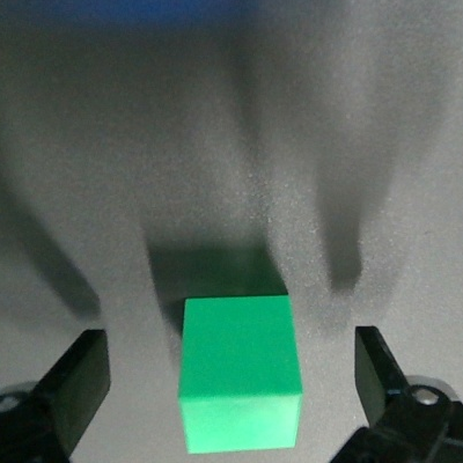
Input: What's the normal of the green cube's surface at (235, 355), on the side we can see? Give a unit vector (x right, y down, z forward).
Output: (-0.03, -0.71, -0.71)
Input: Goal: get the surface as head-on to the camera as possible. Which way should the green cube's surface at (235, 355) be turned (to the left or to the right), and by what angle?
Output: Turn it 2° to the right.
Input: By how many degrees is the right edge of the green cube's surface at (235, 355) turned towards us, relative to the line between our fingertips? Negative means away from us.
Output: -2
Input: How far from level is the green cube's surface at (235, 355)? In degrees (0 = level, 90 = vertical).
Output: 88°.
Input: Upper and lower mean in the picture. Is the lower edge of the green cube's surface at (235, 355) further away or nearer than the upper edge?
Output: Nearer.
